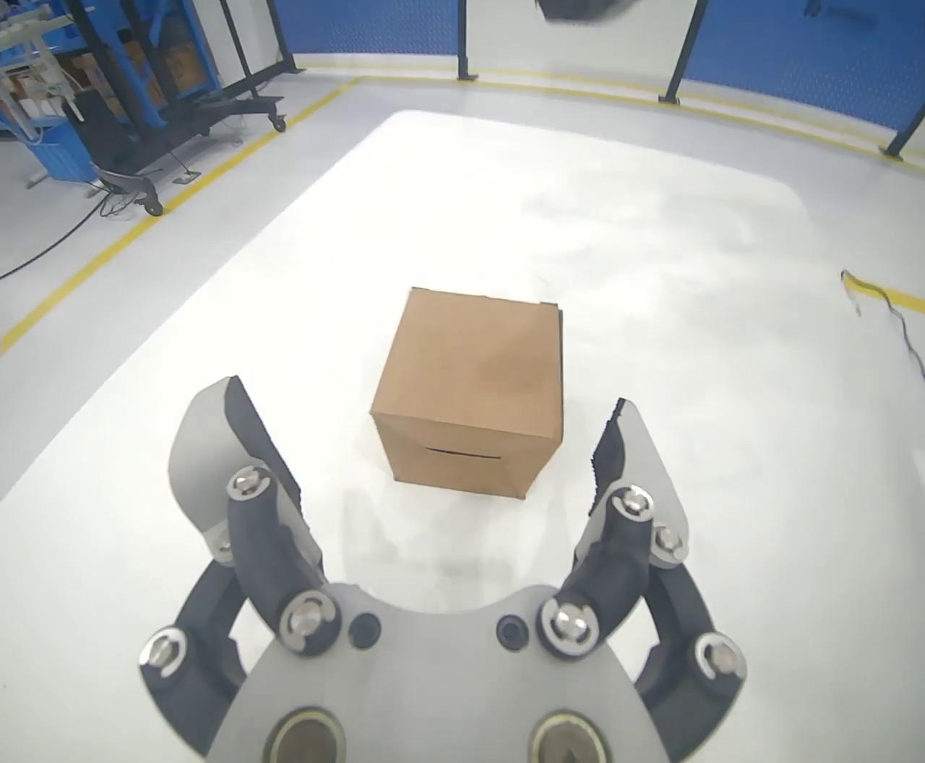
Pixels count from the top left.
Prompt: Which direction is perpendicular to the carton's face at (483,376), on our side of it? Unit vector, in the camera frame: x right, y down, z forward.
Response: [0.07, -0.53, -0.85]

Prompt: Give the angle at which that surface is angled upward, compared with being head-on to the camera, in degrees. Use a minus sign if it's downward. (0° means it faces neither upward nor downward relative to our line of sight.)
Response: 33

